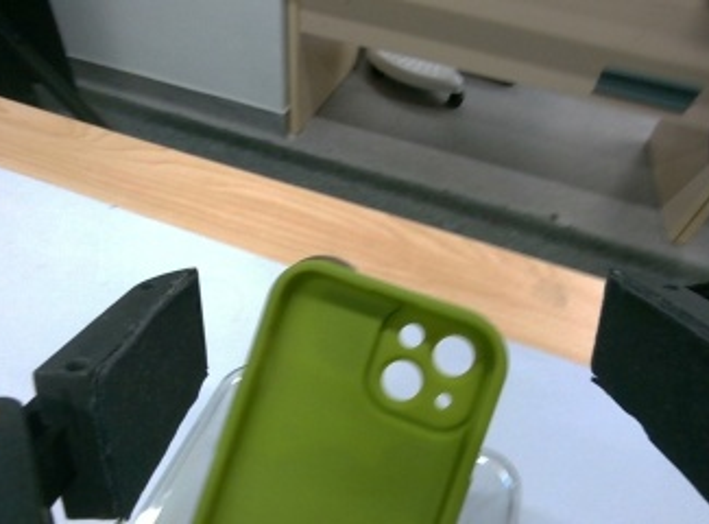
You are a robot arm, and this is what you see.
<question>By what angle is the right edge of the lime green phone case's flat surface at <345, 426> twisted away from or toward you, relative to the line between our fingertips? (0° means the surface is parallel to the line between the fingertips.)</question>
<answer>5 degrees toward me.</answer>
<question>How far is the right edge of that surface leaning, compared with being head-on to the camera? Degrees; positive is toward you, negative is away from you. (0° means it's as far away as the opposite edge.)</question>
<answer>6</answer>
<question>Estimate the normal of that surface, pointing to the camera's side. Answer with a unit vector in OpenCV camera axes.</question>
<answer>[-0.09, -0.08, -0.99]</answer>
